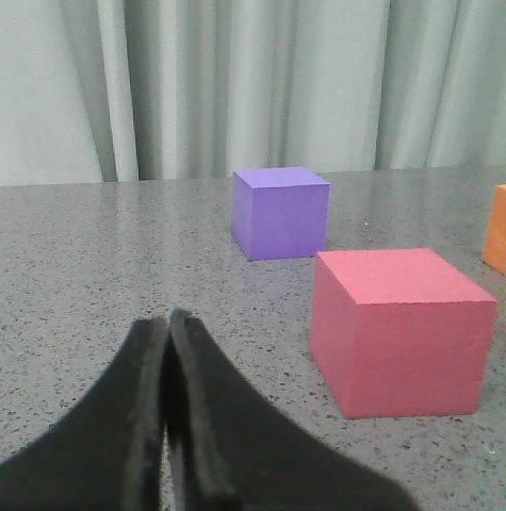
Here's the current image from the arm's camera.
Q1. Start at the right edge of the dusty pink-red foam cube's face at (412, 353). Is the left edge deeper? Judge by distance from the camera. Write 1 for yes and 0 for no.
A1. 0

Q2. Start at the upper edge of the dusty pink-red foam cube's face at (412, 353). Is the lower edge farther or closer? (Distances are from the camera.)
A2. Farther.

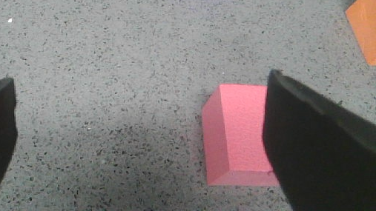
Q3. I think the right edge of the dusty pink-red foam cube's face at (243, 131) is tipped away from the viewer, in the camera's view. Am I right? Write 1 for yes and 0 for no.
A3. 1

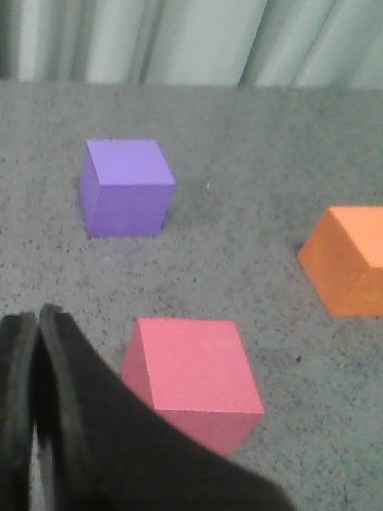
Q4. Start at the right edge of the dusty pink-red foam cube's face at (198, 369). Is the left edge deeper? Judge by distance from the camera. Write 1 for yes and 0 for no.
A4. 0

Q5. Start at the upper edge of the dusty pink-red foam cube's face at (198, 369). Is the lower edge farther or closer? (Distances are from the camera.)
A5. Closer.

